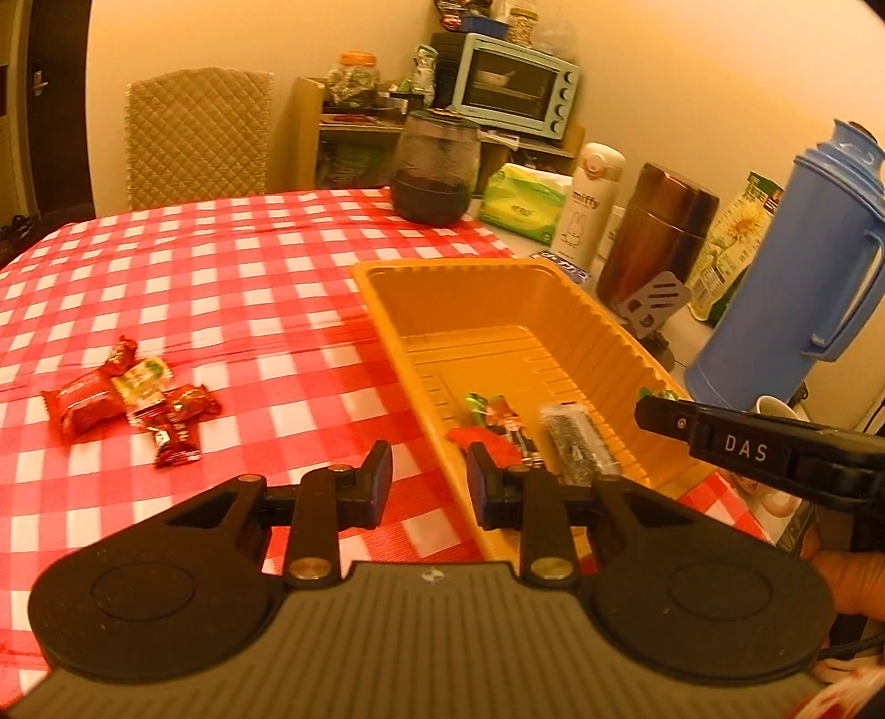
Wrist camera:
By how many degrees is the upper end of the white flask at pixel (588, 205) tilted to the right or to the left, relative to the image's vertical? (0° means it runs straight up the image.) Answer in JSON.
{"direction": "right", "degrees": 16}

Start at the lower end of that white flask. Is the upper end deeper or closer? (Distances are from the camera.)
closer

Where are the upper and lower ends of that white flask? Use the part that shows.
(605, 145) and (570, 264)

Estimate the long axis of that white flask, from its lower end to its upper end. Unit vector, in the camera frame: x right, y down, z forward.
(0.15, -0.76, -0.63)

